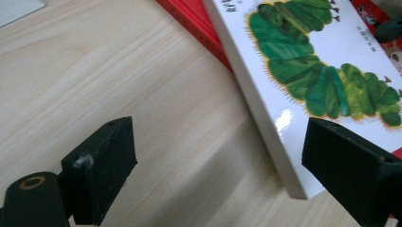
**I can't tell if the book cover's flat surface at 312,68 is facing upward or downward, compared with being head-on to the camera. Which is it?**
Upward

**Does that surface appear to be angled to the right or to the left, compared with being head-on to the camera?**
To the right

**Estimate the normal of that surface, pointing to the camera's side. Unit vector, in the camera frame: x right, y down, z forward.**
x=0.21, y=-0.32, z=-0.93

